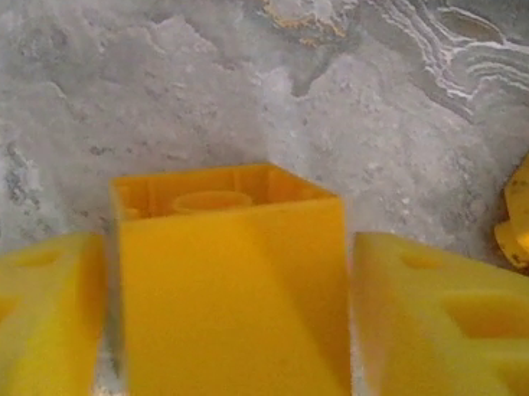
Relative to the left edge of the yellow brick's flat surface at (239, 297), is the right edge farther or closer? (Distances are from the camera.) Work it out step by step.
Normal (right, down, forward): [0.26, 0.18, -0.95]
Result: Farther
